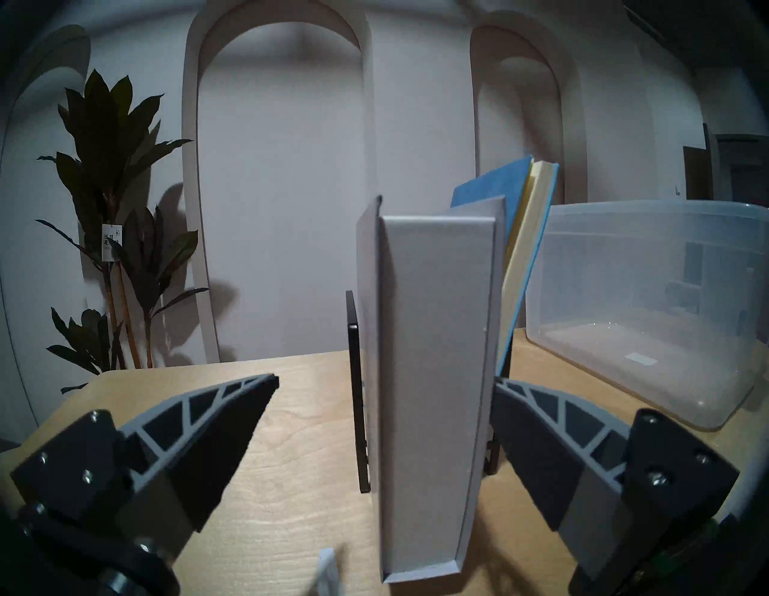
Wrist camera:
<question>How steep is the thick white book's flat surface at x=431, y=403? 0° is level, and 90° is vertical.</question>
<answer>89 degrees</answer>
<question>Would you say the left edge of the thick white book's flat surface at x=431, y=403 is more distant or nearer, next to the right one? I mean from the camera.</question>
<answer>Nearer</answer>
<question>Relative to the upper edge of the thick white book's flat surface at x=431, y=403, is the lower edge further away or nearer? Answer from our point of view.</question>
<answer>Further away</answer>
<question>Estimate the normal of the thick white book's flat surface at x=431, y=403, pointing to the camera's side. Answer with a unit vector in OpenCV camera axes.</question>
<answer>x=0.13, y=0.18, z=-0.97</answer>
